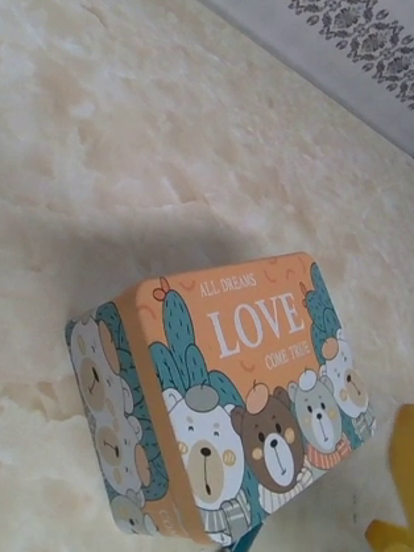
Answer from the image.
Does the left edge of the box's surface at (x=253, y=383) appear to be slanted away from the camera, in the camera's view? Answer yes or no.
no
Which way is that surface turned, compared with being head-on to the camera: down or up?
up
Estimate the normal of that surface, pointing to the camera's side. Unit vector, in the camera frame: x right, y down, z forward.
x=0.69, y=-0.31, z=-0.65
